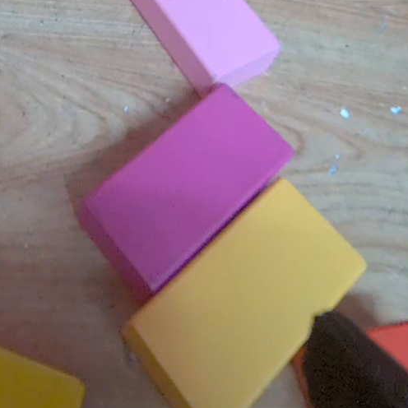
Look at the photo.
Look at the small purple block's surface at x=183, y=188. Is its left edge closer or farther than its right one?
Closer.

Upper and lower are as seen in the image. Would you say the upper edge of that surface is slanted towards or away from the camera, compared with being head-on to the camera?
Away.

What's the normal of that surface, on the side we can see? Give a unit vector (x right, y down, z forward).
(0.28, -0.35, -0.89)

